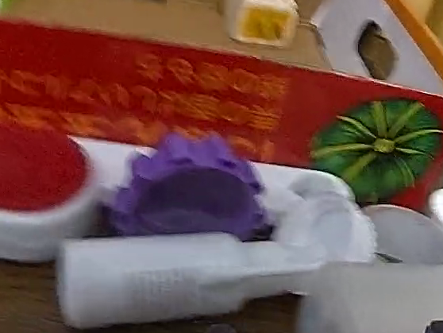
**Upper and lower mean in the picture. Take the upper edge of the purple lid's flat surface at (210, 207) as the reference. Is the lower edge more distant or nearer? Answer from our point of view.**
More distant

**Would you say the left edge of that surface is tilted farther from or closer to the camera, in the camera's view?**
Closer to the camera

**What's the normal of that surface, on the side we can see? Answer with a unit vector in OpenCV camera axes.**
[0.21, 0.57, -0.80]

